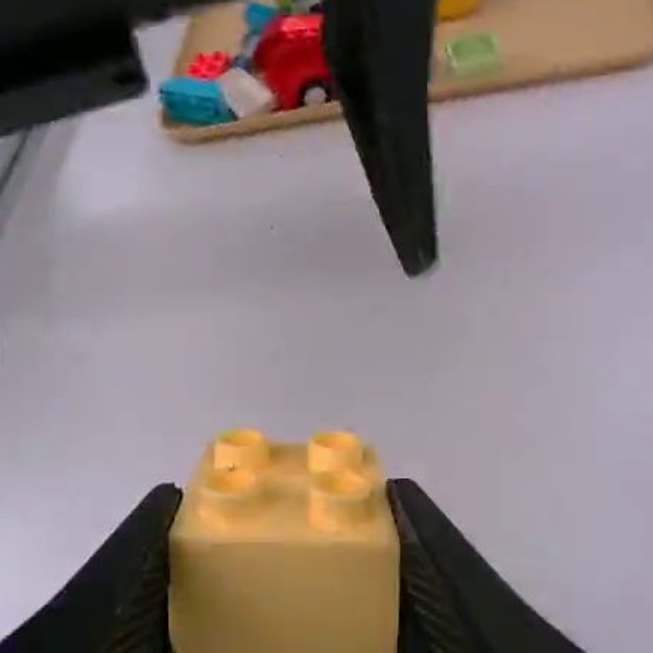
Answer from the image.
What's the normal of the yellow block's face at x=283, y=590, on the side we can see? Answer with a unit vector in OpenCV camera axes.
[0.03, 0.22, -0.98]
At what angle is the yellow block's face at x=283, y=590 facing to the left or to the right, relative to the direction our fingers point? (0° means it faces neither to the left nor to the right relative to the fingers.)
2 deg left
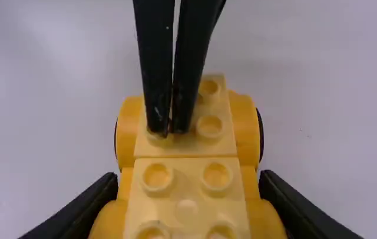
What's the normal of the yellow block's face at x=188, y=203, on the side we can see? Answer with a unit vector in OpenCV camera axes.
[-0.02, -0.57, -0.82]
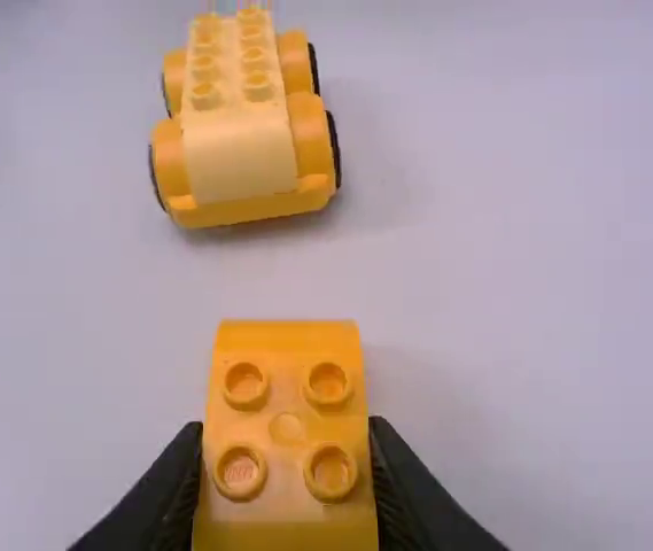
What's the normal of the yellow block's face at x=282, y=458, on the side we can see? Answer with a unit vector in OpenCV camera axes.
[0.03, -0.55, -0.84]
